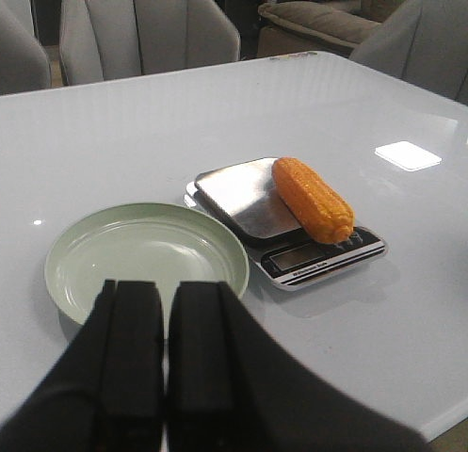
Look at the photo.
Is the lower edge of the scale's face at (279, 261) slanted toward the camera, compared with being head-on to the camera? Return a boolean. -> true
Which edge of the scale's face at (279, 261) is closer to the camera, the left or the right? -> the left edge
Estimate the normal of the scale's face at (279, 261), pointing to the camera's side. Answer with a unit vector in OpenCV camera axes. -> [0.16, -0.74, -0.66]
